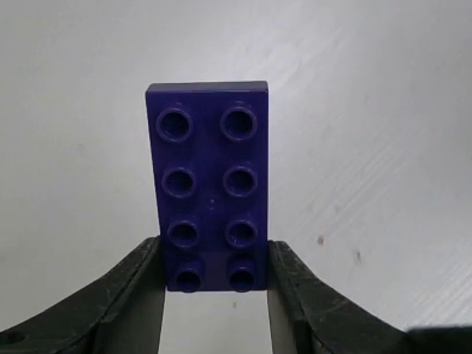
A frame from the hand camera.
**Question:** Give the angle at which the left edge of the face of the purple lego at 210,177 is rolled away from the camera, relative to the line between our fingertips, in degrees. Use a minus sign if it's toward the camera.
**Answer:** -2

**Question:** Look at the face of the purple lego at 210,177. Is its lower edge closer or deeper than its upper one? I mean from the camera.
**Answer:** Deeper

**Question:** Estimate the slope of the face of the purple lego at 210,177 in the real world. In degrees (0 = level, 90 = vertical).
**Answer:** 35 degrees

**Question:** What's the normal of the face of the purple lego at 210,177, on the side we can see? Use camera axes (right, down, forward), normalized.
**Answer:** [0.04, 0.40, -0.92]

